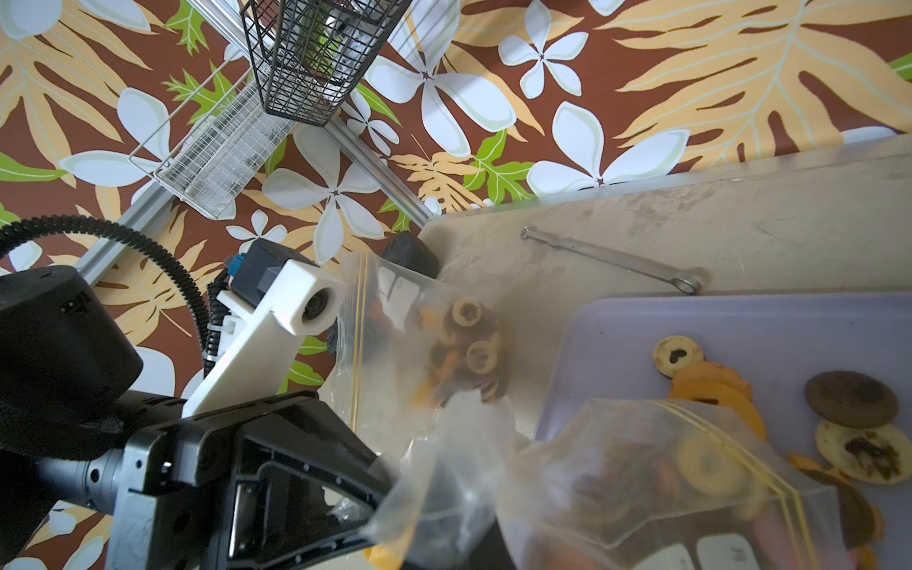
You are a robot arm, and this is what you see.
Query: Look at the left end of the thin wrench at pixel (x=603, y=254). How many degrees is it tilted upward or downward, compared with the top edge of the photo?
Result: 17 degrees upward
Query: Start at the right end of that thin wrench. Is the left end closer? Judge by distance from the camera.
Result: No
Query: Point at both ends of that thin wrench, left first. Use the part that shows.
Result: (x=521, y=230) and (x=702, y=284)
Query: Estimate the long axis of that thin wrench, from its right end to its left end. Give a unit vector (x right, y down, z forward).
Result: x=-0.38, y=-0.30, z=0.87
